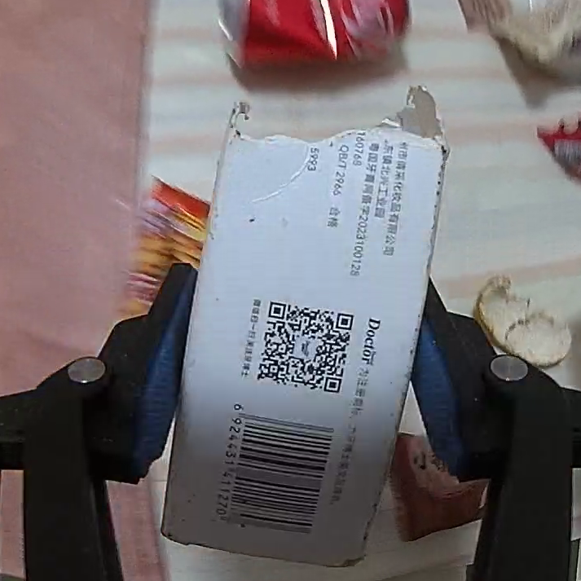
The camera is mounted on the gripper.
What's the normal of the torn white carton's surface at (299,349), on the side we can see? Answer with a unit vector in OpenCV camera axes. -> (-0.02, 0.08, -1.00)
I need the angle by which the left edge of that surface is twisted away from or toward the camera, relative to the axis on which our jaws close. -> Away by 1 deg.
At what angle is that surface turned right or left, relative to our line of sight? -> 0 deg.
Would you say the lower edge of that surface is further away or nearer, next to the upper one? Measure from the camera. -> Further away.
